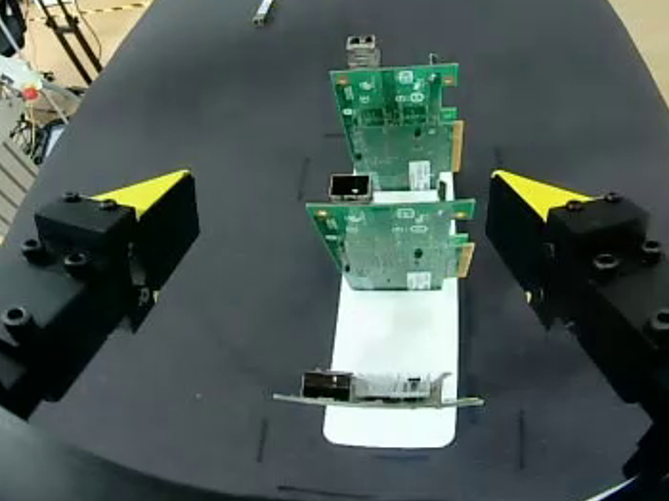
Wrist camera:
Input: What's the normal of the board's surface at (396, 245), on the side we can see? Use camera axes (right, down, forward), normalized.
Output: (-0.10, 0.93, -0.34)
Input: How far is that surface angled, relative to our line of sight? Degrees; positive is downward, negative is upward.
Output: 69
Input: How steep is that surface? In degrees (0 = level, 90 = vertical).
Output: 90°
